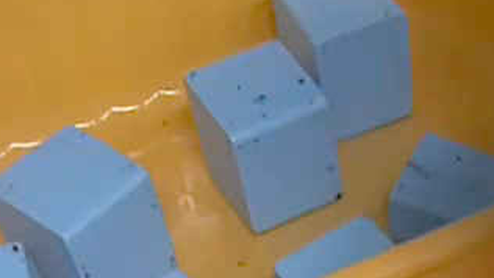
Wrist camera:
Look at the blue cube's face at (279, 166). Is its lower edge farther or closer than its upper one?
farther
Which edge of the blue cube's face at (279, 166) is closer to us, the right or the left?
the left edge
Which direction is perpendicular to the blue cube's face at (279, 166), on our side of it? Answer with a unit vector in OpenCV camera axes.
(0.41, 0.47, -0.78)
